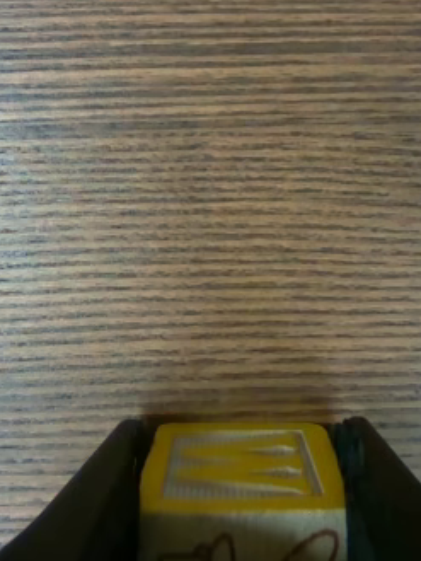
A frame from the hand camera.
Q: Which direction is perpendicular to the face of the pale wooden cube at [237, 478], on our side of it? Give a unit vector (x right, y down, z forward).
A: x=-0.02, y=-0.99, z=-0.16
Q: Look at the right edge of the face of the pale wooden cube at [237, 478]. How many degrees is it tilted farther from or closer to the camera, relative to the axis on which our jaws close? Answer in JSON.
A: {"direction": "closer", "degrees": 1}
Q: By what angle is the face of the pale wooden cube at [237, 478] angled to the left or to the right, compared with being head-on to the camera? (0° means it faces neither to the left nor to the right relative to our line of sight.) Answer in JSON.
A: {"direction": "left", "degrees": 2}
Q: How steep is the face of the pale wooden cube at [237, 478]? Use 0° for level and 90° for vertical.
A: 89 degrees
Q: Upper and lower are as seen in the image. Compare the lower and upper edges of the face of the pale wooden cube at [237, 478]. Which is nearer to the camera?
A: Lower
